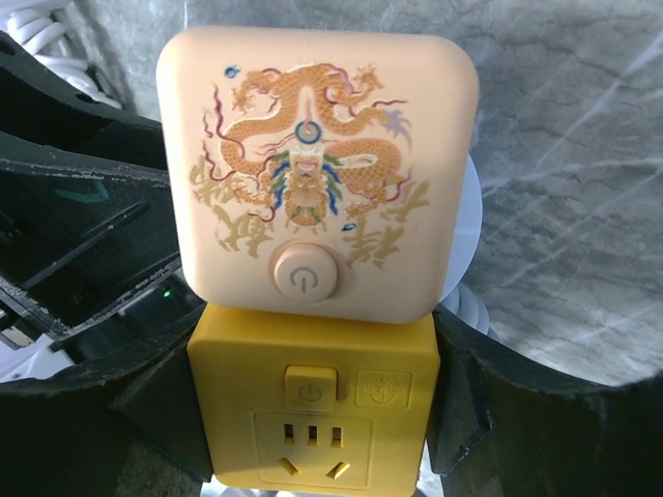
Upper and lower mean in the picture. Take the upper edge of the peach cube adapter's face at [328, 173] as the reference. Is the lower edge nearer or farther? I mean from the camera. farther
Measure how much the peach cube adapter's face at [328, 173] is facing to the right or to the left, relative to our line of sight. 7 degrees left
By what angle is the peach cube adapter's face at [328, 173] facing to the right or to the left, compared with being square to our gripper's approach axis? 5 degrees left
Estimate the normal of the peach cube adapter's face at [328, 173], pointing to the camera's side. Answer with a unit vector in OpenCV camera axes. [-0.11, 0.43, -0.90]
